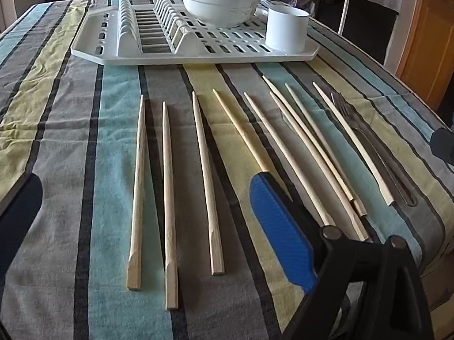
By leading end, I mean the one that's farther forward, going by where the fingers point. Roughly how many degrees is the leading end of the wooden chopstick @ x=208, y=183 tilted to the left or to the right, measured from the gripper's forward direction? Right by 4°
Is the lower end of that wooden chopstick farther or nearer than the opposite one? Nearer
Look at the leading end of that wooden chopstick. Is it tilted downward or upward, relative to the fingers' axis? Up
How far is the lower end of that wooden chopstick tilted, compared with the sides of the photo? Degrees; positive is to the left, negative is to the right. -8
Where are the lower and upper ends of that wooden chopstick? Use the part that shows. x=218, y=274 and x=193, y=91
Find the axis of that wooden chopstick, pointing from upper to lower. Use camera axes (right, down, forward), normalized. [0.17, 0.75, -0.64]
